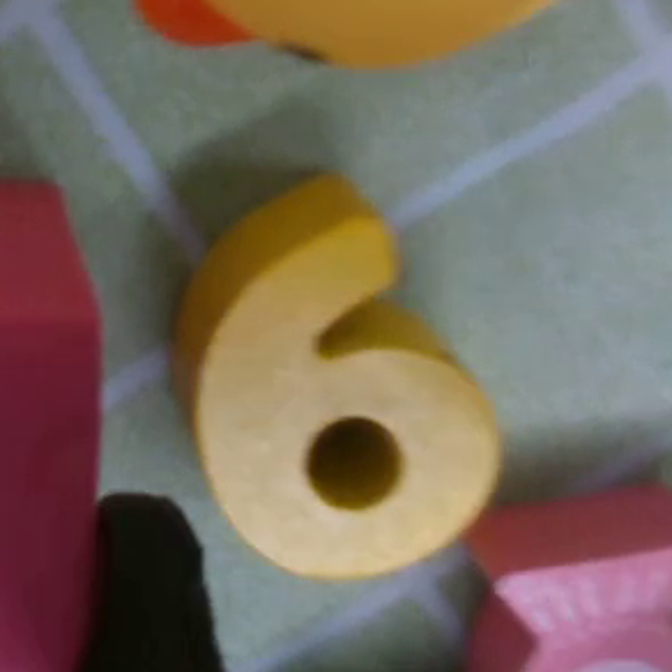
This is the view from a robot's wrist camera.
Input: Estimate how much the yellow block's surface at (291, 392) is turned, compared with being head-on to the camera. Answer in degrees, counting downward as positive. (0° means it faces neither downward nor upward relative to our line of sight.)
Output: 27
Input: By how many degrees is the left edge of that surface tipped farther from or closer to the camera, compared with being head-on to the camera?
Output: Closer by 16 degrees.
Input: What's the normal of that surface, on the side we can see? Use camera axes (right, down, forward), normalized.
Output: (0.28, 0.40, -0.87)
